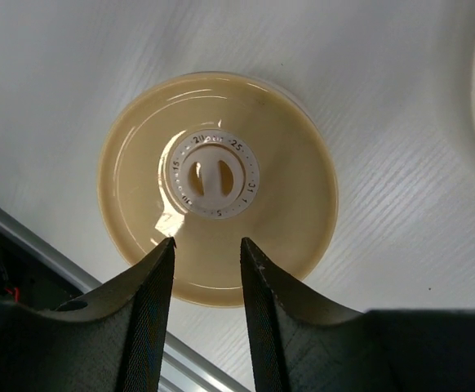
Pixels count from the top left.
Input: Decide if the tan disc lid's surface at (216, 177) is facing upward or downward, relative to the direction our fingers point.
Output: Upward.
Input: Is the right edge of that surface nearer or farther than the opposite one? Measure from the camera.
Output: Nearer.
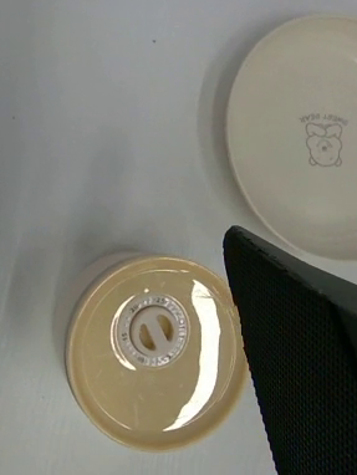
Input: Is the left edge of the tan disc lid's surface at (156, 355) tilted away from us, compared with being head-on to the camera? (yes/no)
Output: No.
